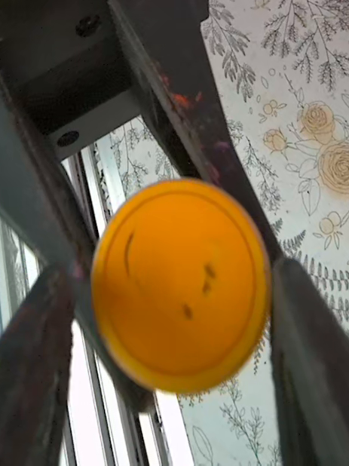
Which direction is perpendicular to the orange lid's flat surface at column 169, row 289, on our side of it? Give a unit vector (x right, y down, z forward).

[-0.05, 0.06, -1.00]

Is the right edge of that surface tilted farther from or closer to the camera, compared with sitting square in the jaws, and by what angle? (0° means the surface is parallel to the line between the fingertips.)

closer by 3 deg

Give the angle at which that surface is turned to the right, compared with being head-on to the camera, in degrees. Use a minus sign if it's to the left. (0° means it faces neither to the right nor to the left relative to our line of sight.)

-3

